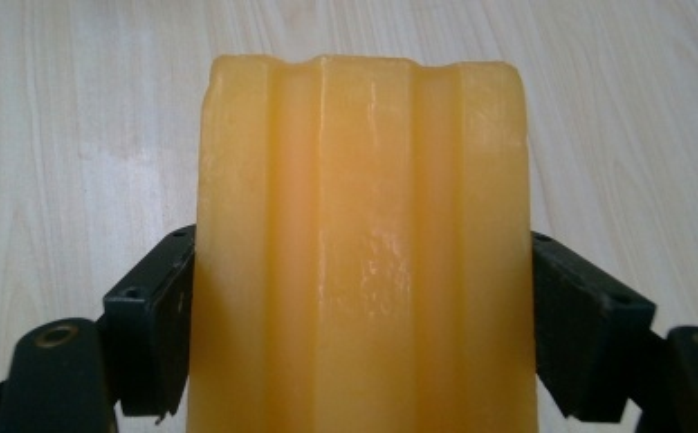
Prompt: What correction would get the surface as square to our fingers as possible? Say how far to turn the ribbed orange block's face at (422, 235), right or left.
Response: turn it right by 1°

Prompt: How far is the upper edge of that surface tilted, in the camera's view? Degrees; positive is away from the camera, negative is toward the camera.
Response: 3

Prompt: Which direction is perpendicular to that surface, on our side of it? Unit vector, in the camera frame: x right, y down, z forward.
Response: [0.07, -0.09, -0.99]

